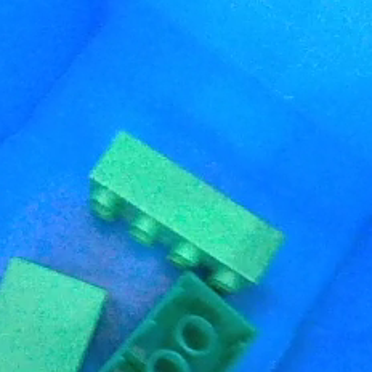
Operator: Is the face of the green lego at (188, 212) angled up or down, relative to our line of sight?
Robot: up
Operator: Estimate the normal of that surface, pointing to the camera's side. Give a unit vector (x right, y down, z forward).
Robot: (0.13, -0.26, -0.96)
